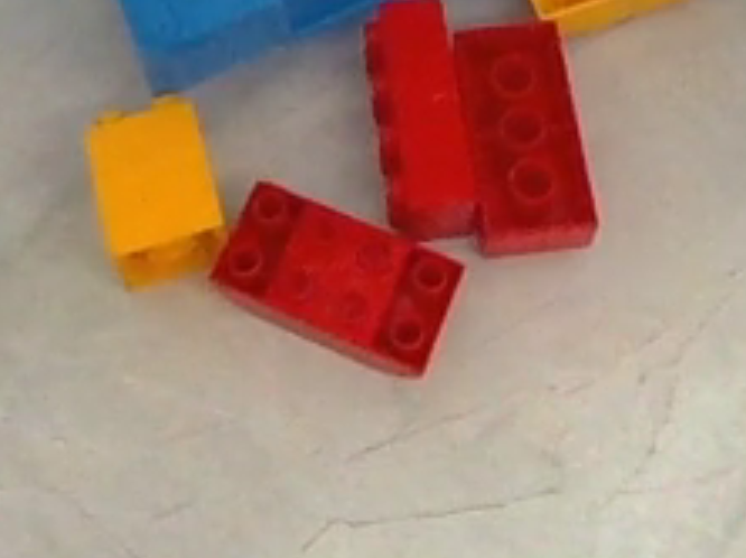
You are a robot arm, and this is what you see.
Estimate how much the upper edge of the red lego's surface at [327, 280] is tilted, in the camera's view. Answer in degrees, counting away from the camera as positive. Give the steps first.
Normal (right, down, forward): x=-0.04, y=-0.19, z=-0.98
Result: 11
